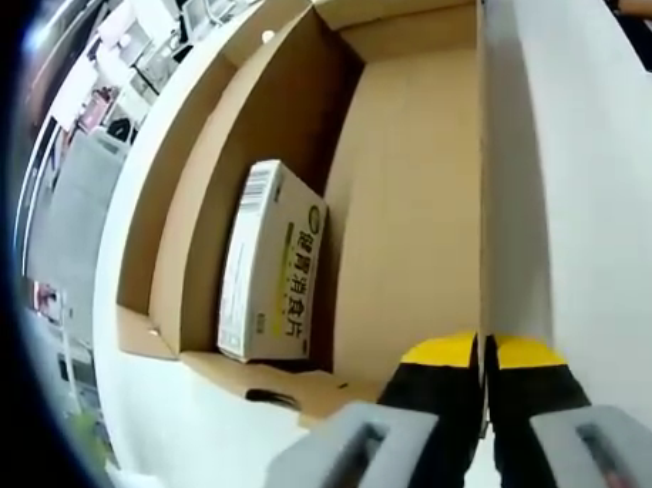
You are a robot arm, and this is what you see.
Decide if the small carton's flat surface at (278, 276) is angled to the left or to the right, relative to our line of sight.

Right

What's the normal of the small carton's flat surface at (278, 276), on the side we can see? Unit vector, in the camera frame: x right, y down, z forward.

(0.82, 0.04, -0.57)

